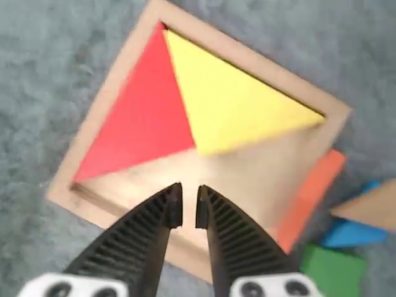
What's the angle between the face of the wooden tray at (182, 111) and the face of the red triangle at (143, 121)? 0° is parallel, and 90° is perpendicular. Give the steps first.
Normal (right, down, forward): [-0.03, 0.09, -1.00]
Other normal: [-0.01, 0.11, -0.99]
Result: 2 deg.
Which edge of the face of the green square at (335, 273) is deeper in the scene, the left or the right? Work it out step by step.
Normal (right, down, forward): [0.10, 0.07, -0.99]
Result: The right edge.
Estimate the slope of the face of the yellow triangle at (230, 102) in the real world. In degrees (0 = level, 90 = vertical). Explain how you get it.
Normal (right, down, forward): [-0.04, 0.08, -1.00]
Up: [0.00, 0.09, -1.00]
Result: 3 deg.
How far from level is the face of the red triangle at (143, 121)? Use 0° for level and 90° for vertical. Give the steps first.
Normal (right, down, forward): [-0.01, 0.11, -0.99]
Up: [0.00, 0.09, -1.00]
Result: 1 deg.
